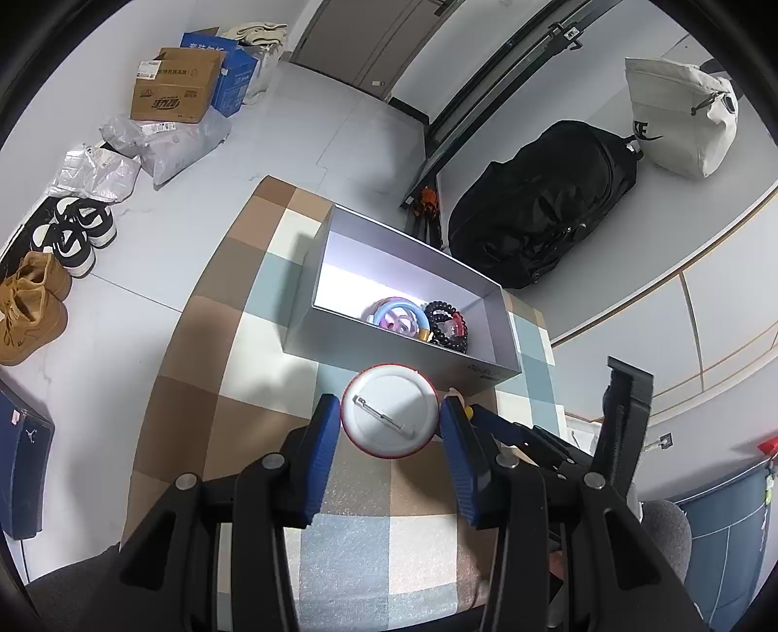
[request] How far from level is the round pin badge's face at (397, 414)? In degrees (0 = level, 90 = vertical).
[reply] 27 degrees.
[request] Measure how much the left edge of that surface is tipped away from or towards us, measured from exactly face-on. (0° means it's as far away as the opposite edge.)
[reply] Towards by 6 degrees.
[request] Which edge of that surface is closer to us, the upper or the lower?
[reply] Lower.
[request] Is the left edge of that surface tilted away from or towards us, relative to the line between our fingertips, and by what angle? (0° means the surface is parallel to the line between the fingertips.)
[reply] Towards by 3 degrees.
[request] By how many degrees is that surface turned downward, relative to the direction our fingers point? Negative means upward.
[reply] -42
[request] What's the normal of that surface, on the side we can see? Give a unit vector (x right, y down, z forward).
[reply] [0.07, -0.50, -0.86]
